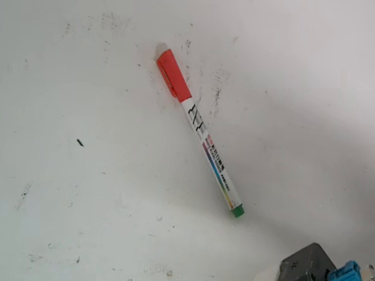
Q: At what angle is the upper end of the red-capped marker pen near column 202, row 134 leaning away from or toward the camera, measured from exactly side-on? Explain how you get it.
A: Ends: upper column 161, row 51; lower column 241, row 215
Axis, lower to upper (right, down, forward): [-0.46, -0.89, 0.08]
Result: 5° away
